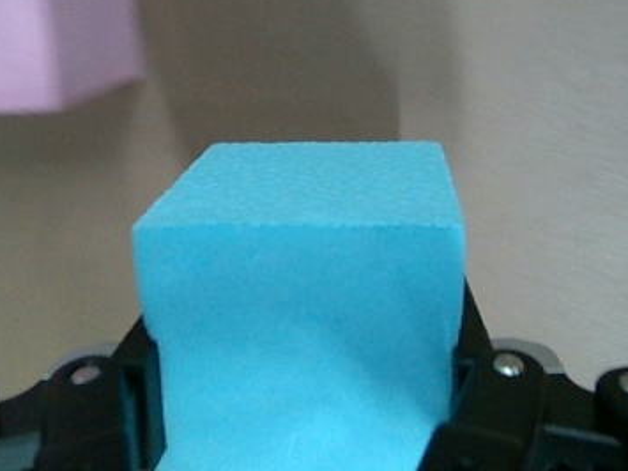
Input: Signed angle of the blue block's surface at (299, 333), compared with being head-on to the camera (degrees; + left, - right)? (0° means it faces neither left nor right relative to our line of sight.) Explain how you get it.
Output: Normal (right, down, forward): [-0.09, 0.38, -0.92]
Result: 7
